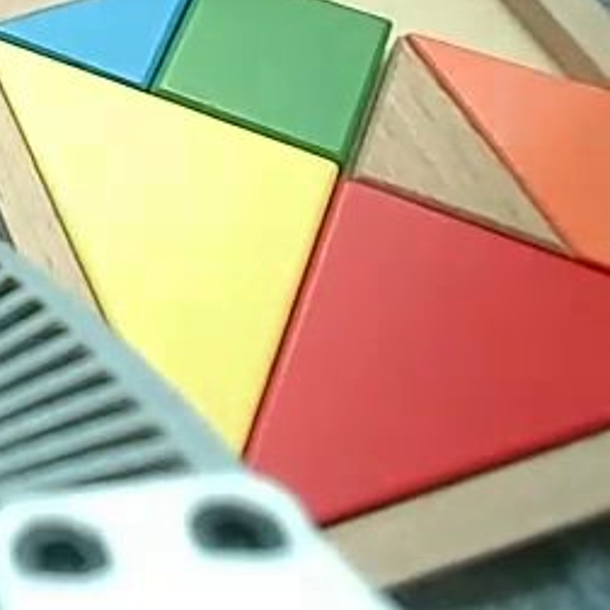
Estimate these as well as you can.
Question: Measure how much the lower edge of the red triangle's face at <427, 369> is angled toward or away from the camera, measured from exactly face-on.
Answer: 22° toward the camera

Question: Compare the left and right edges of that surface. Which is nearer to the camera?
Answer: the left edge

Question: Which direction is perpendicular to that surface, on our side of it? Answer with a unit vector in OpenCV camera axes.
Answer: x=0.23, y=-0.40, z=-0.89

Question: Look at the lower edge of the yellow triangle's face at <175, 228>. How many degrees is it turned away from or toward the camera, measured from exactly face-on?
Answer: 28° toward the camera

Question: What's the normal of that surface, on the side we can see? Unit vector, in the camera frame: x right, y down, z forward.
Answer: x=0.21, y=-0.41, z=-0.89

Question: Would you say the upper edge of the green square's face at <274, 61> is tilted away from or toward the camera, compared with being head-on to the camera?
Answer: away from the camera

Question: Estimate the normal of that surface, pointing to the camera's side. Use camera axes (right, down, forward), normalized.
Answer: x=0.22, y=-0.41, z=-0.89

